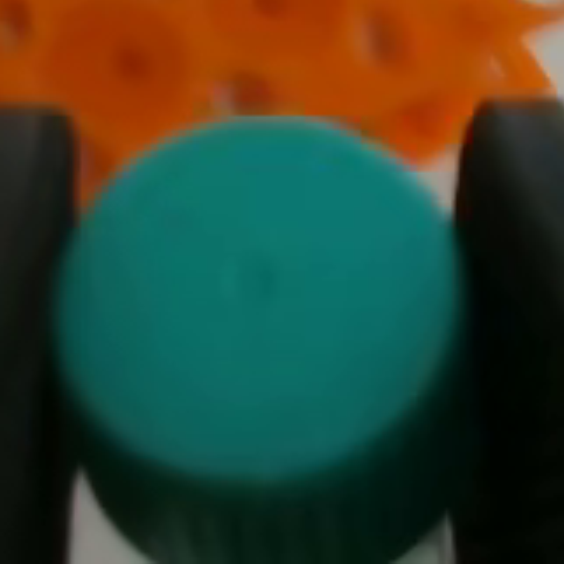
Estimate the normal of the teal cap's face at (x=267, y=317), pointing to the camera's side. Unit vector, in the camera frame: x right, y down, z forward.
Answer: [0.07, -0.49, -0.87]
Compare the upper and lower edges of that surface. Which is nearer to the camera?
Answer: The lower edge.
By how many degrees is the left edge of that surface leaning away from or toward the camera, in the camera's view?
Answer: Toward the camera by 4 degrees.
